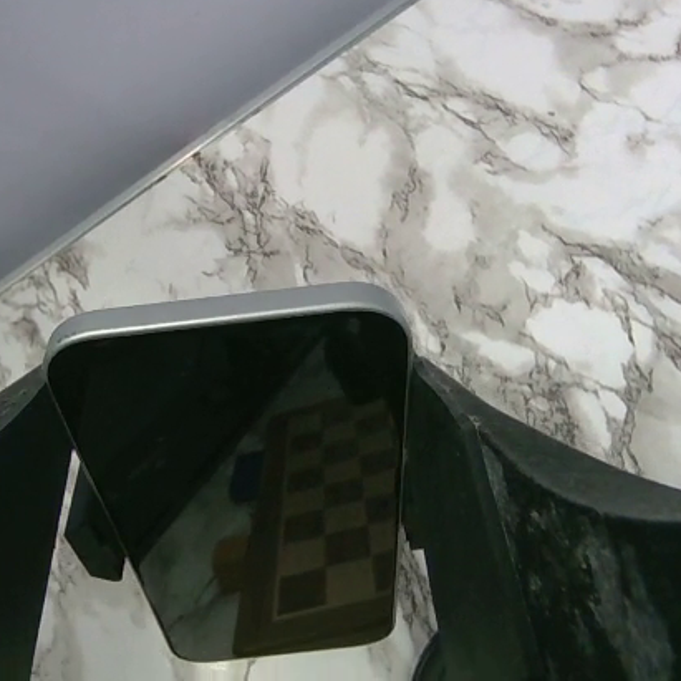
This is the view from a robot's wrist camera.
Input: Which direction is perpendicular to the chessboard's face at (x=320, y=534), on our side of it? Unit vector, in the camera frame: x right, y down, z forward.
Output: x=0.10, y=0.66, z=-0.75
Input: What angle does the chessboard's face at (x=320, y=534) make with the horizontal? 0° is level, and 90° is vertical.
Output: 63°
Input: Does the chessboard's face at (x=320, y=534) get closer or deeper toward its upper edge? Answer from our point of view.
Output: closer
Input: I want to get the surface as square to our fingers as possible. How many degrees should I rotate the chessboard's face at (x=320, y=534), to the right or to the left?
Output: 0°
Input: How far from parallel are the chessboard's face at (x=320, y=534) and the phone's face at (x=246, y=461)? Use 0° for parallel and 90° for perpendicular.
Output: 1°
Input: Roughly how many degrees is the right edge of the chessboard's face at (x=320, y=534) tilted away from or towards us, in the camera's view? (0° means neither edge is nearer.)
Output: away by 7°
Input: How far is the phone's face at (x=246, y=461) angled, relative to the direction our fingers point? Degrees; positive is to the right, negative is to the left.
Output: 1
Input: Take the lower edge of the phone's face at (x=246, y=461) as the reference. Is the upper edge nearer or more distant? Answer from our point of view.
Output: nearer
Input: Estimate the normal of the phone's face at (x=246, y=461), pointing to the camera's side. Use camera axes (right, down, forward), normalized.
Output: x=0.11, y=0.66, z=-0.74
